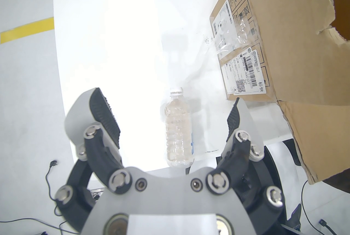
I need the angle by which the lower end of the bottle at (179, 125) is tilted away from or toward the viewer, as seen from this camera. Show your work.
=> Ends: lower (183, 168); upper (175, 87)
Axis, upper to lower (right, down, forward): x=0.09, y=0.99, z=-0.12
Result: toward the viewer by 3°
